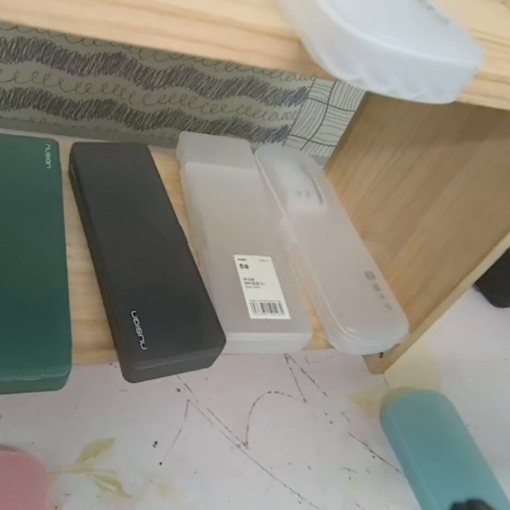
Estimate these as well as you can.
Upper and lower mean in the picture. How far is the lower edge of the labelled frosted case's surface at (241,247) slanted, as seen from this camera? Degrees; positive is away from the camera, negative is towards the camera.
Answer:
-45
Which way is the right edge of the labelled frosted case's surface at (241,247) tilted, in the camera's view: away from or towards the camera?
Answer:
away from the camera
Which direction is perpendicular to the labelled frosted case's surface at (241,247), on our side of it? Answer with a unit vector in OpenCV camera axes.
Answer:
x=0.35, y=-0.65, z=-0.67
